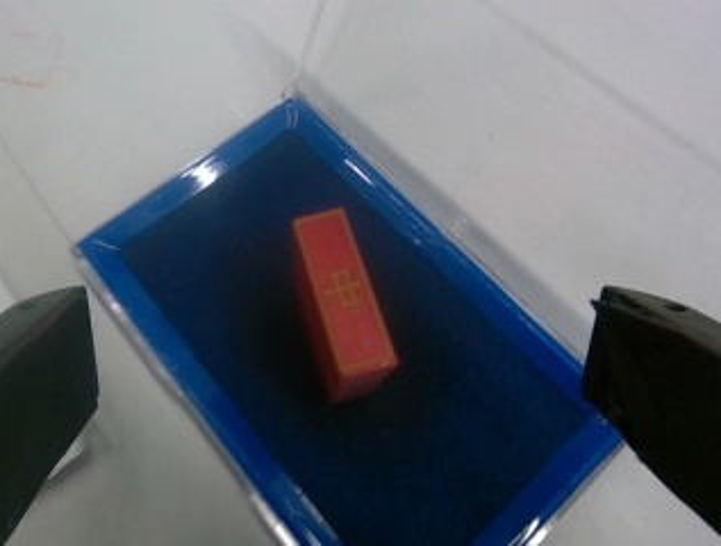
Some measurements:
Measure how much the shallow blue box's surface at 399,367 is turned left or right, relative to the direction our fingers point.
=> 2 degrees left
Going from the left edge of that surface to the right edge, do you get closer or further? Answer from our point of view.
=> Further
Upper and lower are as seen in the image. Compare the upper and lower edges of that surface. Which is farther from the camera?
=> Upper
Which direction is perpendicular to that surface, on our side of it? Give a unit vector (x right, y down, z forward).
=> (0.11, -0.36, -0.93)
